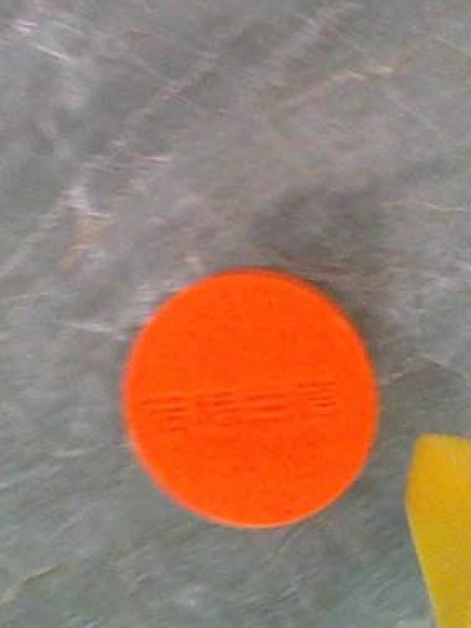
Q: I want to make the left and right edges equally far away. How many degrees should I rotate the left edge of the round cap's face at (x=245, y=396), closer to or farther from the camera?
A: Turn it closer to the camera by 5°.
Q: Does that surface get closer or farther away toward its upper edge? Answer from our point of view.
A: Closer.
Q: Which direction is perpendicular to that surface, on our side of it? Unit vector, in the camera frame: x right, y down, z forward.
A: [-0.10, 0.10, -0.99]
